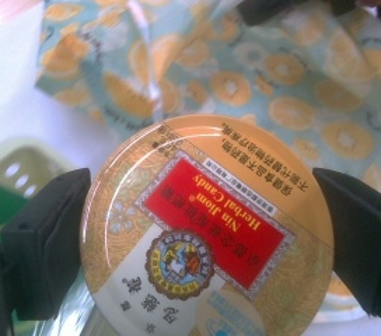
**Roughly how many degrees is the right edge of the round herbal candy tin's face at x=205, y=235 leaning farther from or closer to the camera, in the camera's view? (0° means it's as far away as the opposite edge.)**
6° farther from the camera

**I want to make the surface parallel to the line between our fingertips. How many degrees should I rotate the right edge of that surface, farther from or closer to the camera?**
Turn it 1° farther from the camera

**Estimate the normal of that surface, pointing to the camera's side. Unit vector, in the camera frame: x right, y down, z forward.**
[0.05, -0.26, -0.97]

